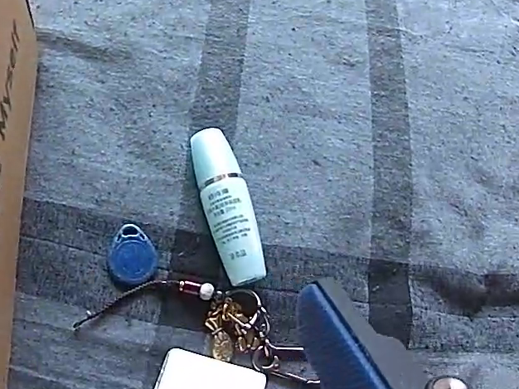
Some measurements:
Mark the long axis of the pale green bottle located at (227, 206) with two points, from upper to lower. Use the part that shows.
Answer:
(201, 130) and (252, 283)
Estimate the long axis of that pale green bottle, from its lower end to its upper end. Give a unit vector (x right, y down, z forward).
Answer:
x=-0.33, y=-0.90, z=0.28
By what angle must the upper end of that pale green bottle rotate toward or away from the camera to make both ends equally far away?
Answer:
Turn it 17 deg toward the camera
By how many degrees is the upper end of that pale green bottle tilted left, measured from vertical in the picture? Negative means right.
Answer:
19
